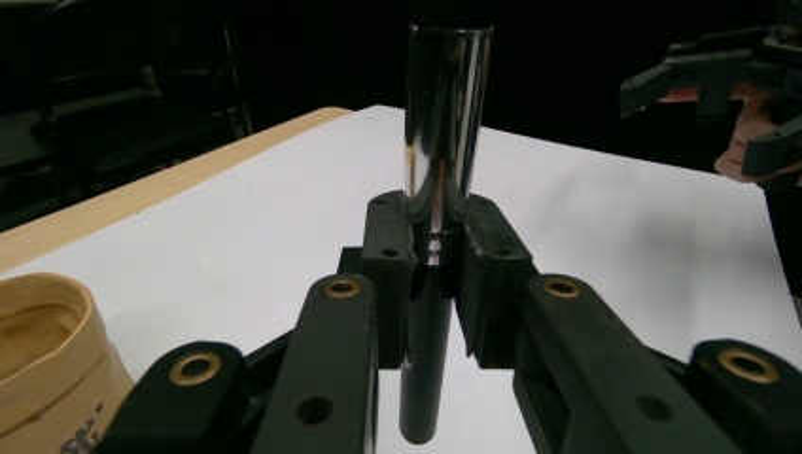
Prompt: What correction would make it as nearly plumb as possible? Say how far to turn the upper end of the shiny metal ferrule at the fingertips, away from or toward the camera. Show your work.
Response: Ends: upper (450, 26); lower (433, 265)
Axis, lower to upper (right, down, forward): (0.02, -0.86, -0.51)
Up: (0.04, -0.83, -0.56)
Result: Turn it toward the camera by 3 degrees

